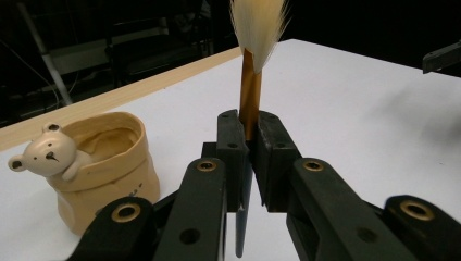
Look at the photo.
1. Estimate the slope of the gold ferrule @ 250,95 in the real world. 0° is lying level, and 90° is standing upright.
77°
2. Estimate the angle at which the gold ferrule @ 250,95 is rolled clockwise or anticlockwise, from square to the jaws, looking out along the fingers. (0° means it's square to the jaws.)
0°
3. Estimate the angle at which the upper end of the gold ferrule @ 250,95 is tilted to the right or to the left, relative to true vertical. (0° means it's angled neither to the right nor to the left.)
2° left
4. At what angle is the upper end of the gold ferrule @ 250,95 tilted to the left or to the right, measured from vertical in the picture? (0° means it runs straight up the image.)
2° right
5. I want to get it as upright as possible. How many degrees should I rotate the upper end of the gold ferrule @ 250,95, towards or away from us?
Turn it 13° towards us
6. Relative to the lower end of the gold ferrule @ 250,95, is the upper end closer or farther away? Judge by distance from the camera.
Closer
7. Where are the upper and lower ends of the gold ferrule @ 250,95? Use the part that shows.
251,49 and 248,139
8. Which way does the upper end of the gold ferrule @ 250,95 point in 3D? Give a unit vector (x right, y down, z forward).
(-0.01, -0.91, -0.42)
